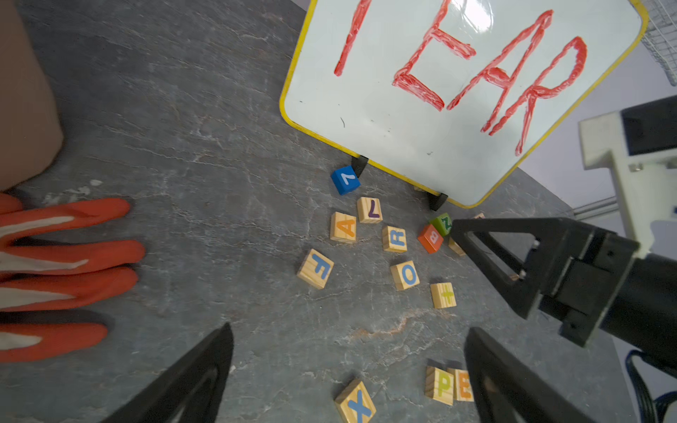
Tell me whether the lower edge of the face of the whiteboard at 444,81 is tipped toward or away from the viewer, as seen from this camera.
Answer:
Away from the viewer
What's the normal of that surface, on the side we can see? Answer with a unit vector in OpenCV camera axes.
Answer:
x=0.06, y=0.62, z=-0.78
